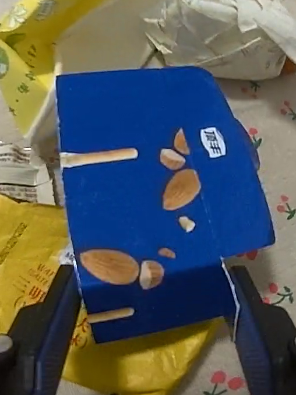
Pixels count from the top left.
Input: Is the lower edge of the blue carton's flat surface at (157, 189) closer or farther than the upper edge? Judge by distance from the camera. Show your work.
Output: Normal (right, down, forward): [0.11, -0.41, -0.91]
Result: Closer.
